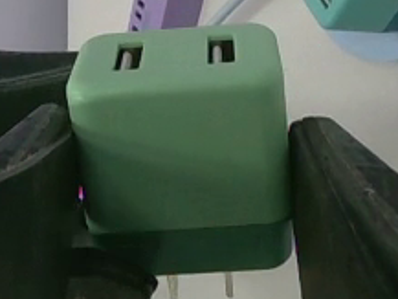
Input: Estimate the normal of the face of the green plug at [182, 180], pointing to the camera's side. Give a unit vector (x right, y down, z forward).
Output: x=-0.02, y=0.50, z=-0.87
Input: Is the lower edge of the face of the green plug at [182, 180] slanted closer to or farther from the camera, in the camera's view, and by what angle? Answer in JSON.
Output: {"direction": "farther", "degrees": 32}
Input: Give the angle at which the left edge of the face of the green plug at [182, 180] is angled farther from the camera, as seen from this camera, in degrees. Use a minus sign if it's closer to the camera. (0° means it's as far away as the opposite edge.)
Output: 3
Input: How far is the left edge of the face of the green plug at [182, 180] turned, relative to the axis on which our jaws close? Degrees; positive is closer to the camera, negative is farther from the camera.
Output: -1
